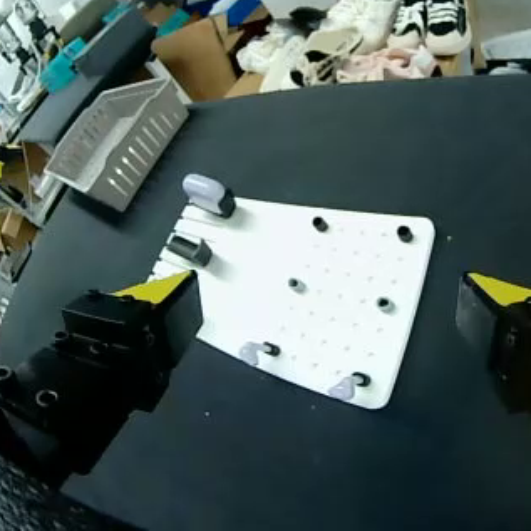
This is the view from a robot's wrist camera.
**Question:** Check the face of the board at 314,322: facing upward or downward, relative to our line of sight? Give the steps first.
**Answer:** Normal (right, down, forward): [-0.52, -0.39, -0.76]
Result: Upward.

